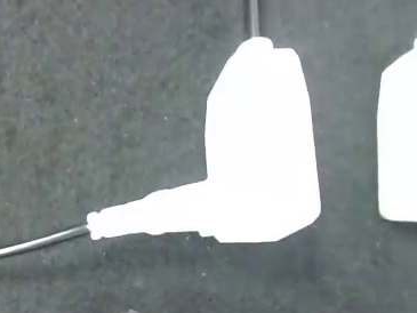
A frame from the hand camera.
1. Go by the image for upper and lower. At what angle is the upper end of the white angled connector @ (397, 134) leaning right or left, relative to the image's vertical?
right by 2 degrees
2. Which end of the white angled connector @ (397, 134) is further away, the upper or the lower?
the upper end
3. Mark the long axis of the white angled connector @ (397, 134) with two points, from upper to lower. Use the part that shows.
(399, 44) and (394, 221)
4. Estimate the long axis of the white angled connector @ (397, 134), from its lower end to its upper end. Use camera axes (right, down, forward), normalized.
[0.04, -0.96, 0.29]
